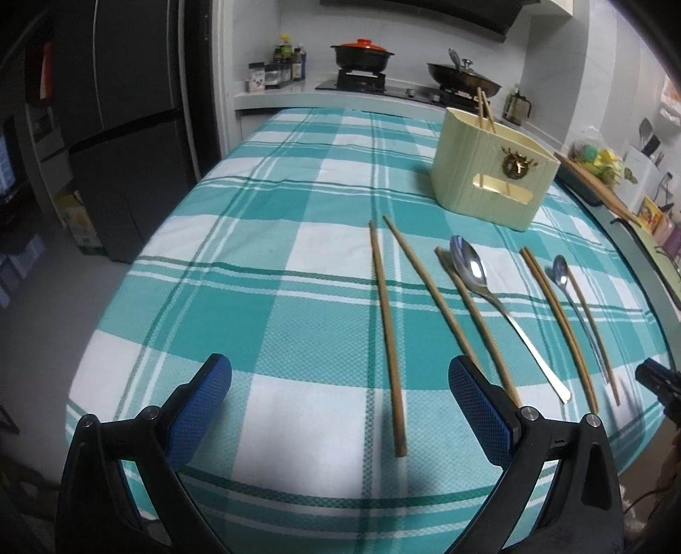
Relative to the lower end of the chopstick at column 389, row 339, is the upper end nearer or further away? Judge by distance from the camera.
further away
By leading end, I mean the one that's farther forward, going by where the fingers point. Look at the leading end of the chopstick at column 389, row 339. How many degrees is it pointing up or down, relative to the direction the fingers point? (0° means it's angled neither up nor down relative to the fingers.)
33 degrees up
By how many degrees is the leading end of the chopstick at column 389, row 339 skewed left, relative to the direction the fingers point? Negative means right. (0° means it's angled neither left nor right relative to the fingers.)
0
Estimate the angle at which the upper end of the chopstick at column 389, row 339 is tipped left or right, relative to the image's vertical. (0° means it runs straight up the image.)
8 degrees left
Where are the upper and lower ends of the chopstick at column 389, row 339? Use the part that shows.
column 370, row 221 and column 401, row 457
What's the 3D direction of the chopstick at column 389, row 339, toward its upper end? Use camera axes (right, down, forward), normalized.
x=-0.02, y=-0.73, z=0.68
